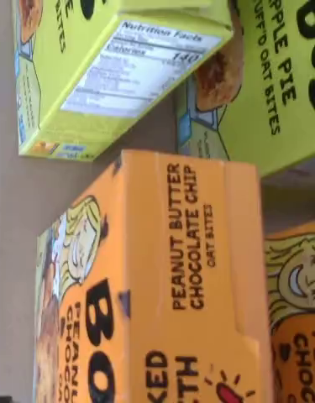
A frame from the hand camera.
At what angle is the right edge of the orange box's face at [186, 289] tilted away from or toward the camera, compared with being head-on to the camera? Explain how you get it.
Normal (right, down, forward): (0.35, -0.27, -0.90)
Result: Away from the camera by 24°.

